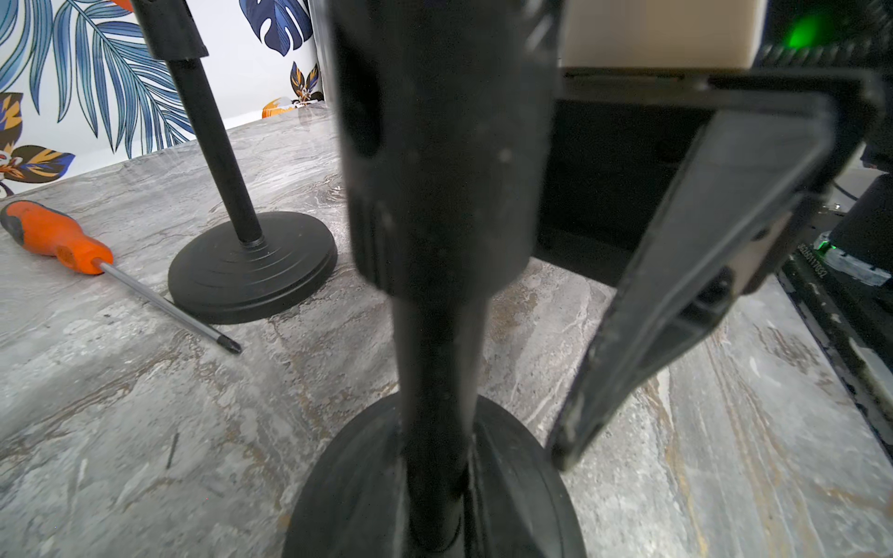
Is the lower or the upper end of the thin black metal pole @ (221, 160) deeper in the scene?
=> the lower end
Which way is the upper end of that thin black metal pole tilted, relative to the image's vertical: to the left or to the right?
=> to the left
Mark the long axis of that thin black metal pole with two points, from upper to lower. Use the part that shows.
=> (183, 59) and (252, 243)
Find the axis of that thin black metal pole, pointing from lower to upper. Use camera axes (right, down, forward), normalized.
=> x=0.07, y=-0.73, z=-0.68
